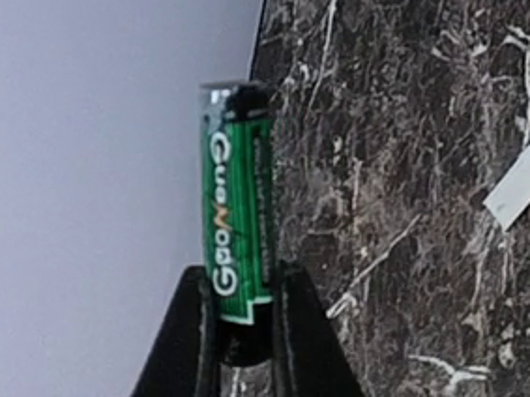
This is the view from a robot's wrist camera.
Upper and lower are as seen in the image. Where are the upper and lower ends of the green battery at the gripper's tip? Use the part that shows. column 234, row 82 and column 243, row 356
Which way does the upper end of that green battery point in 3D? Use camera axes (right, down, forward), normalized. (-0.03, -0.96, -0.27)
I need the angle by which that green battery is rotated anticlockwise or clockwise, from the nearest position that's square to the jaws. 1° anticlockwise
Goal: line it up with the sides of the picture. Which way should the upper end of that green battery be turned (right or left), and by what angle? Turn it 2° right
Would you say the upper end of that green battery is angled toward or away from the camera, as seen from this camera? Toward
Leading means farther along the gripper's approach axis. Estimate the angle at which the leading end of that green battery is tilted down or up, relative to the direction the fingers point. 60° up
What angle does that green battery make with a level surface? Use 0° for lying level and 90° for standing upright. 22°
